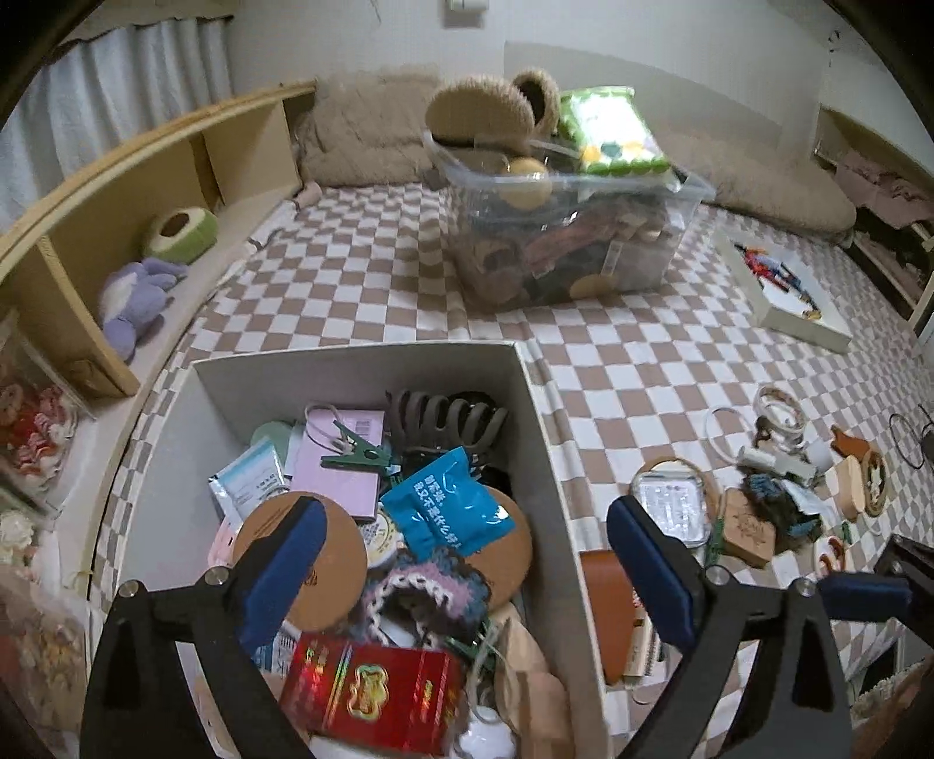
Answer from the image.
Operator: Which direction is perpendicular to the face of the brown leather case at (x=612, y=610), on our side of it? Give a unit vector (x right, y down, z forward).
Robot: x=-0.15, y=-0.58, z=-0.80
